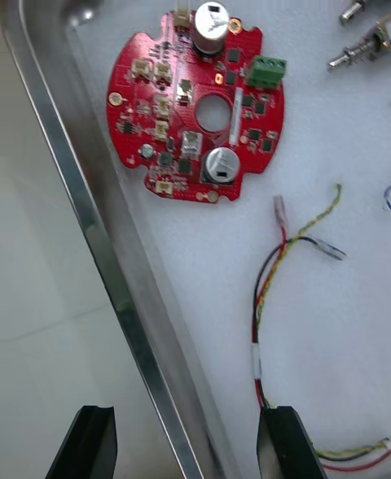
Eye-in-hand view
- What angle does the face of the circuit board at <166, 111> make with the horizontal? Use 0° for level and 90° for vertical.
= 10°
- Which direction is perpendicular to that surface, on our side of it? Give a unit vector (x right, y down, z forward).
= [0.09, 0.13, -0.99]
